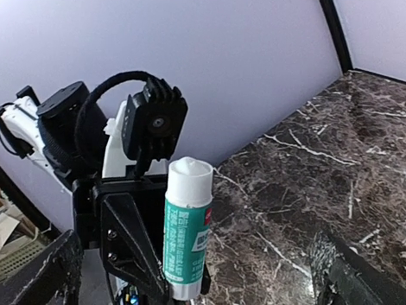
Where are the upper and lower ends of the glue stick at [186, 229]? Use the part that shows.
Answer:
[193, 158] and [179, 300]
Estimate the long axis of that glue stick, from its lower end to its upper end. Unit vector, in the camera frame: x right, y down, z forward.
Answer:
(0.10, -0.95, -0.31)
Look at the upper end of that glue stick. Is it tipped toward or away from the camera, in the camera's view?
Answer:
toward the camera
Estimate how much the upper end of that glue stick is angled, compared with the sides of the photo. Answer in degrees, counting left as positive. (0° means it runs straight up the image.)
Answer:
-6
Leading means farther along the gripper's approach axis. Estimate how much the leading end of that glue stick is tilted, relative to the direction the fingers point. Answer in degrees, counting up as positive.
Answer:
72
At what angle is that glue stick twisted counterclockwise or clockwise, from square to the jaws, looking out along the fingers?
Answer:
6° clockwise
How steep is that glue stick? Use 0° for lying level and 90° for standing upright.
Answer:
54°
